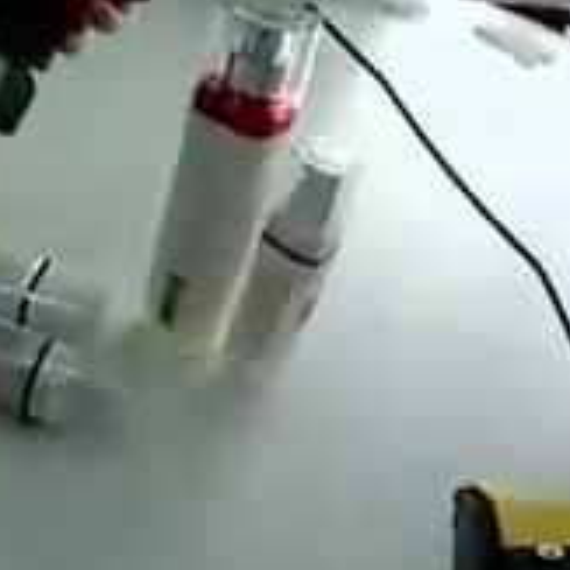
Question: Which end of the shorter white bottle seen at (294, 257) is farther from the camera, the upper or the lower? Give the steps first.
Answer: Ends: lower (248, 368); upper (335, 144)
Axis, upper to lower (right, down, forward): x=-0.32, y=0.79, z=0.52
Result: The lower end

